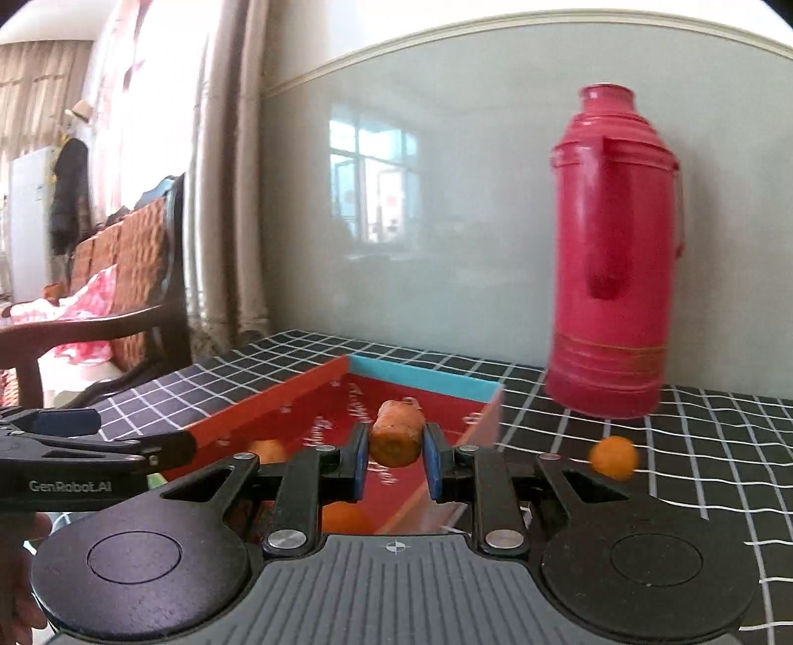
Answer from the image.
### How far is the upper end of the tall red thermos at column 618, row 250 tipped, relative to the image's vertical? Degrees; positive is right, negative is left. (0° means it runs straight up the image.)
0

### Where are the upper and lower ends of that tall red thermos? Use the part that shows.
column 603, row 83 and column 602, row 418

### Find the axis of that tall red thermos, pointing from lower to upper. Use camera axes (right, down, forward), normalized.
x=-0.07, y=-0.96, z=-0.26

